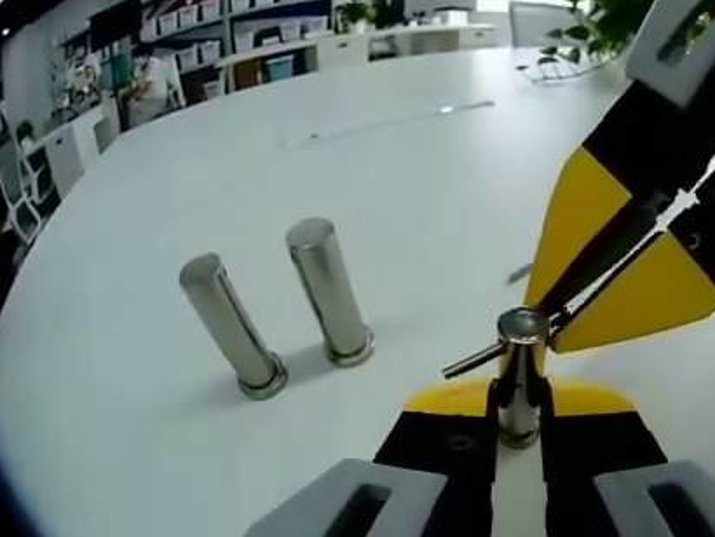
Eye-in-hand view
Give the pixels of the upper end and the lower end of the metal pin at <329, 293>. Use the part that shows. <304, 220> and <358, 363>
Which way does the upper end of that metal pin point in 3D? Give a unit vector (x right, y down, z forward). [-0.22, -0.77, -0.60]
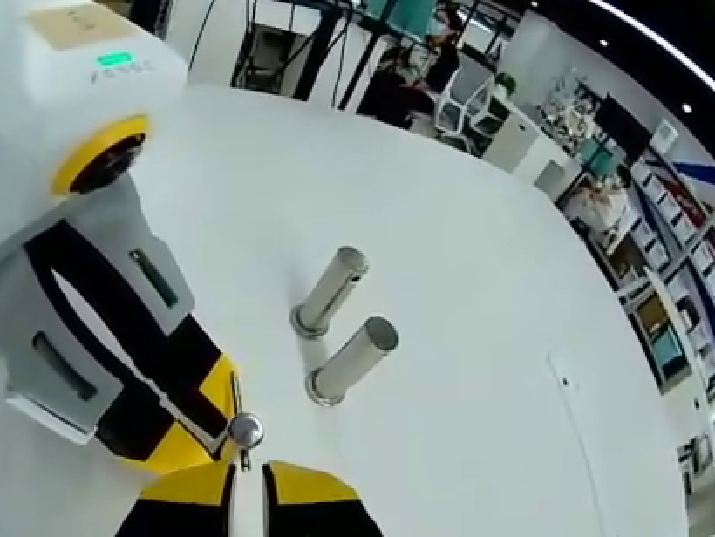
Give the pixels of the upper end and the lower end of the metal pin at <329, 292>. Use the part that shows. <359, 250> and <299, 334>
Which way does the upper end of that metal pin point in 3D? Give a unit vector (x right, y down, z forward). [0.48, -0.65, -0.59]
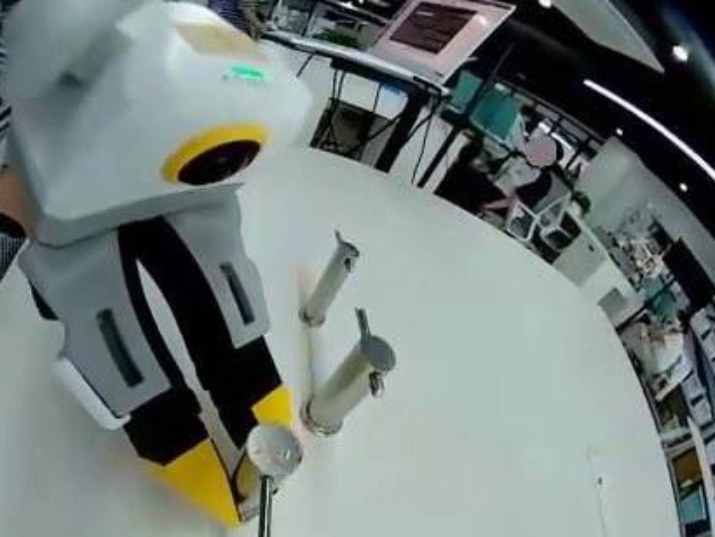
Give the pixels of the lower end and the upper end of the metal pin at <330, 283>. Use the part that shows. <307, 324> and <353, 241>
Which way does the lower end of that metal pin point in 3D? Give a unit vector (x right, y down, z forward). [-0.44, 0.73, 0.52]
